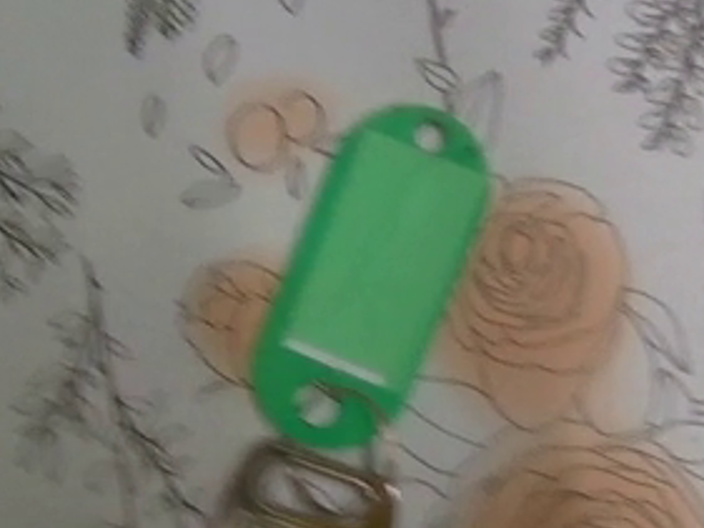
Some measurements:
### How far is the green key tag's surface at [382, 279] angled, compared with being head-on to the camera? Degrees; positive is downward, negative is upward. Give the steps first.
Normal (right, down, forward): (-0.16, -0.08, -0.98)
Result: -4

